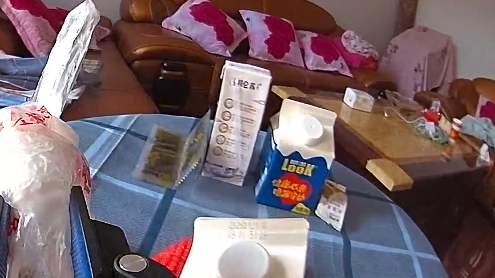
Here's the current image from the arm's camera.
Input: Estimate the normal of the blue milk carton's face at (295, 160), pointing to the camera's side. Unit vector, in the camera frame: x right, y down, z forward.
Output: (0.08, 0.39, -0.92)
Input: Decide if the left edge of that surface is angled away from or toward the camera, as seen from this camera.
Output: Toward.
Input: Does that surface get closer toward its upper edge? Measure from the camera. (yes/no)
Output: Yes.
